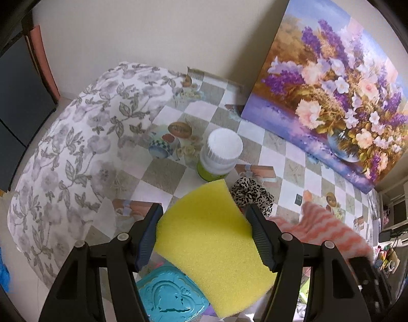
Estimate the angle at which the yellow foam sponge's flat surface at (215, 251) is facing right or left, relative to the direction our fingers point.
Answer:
2° right
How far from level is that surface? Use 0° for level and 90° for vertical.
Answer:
6°
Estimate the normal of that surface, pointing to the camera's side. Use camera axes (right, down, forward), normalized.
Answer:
(0.05, -0.44, -0.90)
